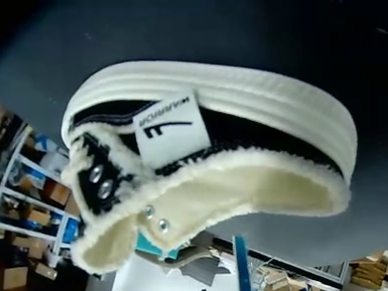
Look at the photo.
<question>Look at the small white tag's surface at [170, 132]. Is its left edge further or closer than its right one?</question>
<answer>further</answer>
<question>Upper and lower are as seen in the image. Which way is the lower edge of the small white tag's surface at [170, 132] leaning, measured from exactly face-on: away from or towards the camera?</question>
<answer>towards</answer>
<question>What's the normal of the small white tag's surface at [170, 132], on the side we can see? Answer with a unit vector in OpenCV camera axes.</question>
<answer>(-0.29, -0.28, -0.91)</answer>
